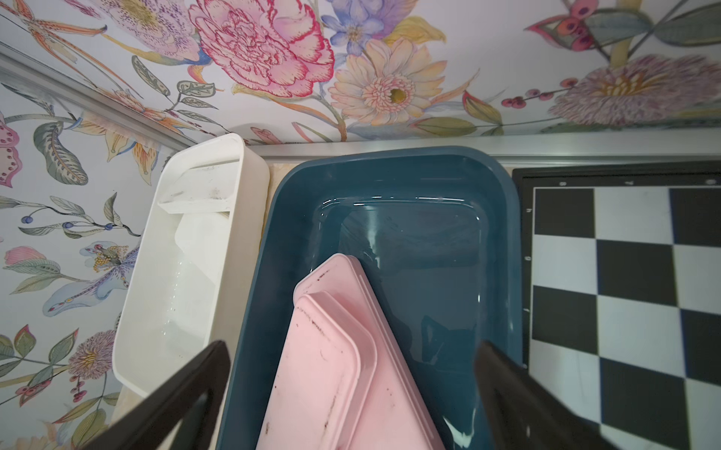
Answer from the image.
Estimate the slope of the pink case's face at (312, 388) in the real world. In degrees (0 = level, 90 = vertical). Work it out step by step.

Normal (right, down, forward): (-0.64, -0.08, -0.76)
Up: (-0.47, -0.25, -0.85)
Result: 15 degrees

